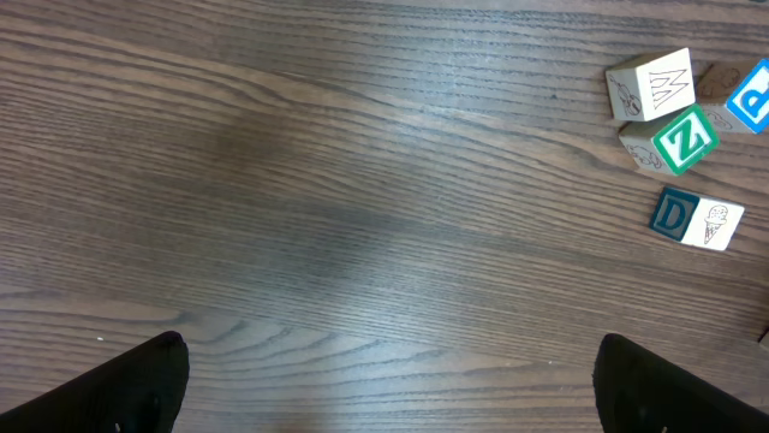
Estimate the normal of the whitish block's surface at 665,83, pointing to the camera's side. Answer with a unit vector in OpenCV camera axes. x=0.05, y=0.28, z=-0.96
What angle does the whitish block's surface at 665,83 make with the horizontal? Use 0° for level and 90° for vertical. 0 degrees
